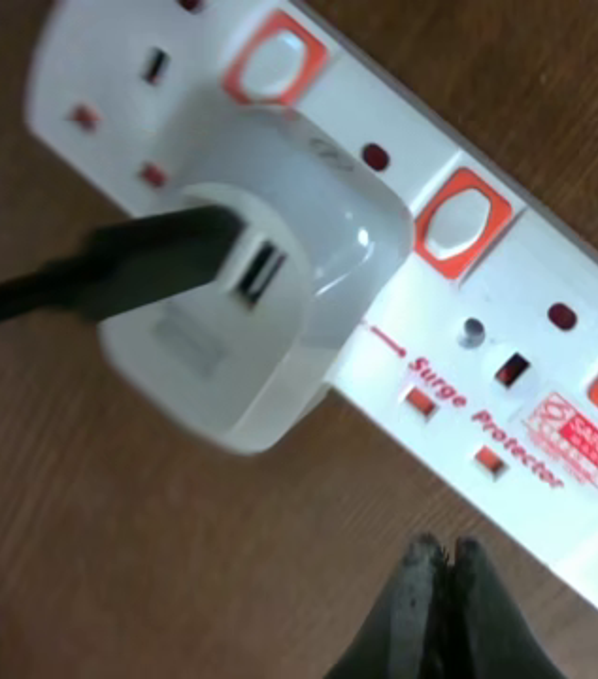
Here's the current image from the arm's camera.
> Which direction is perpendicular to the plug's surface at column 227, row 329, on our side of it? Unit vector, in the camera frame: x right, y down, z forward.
(-0.42, 0.31, -0.85)
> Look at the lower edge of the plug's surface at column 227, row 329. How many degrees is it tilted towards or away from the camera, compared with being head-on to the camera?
away by 20 degrees
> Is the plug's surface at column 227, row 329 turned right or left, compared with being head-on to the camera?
left
